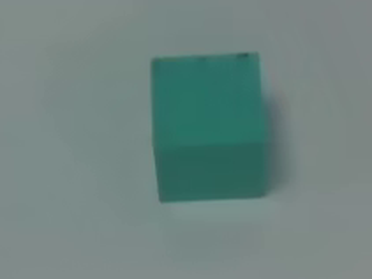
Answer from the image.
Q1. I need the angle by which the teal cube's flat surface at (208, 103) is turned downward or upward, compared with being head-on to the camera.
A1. Up by 33 degrees.

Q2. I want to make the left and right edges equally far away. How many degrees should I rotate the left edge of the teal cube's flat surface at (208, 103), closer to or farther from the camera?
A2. Turn it closer to the camera by 3 degrees.

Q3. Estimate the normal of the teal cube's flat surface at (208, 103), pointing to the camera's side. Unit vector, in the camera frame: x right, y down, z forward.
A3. [-0.06, -0.52, -0.85]

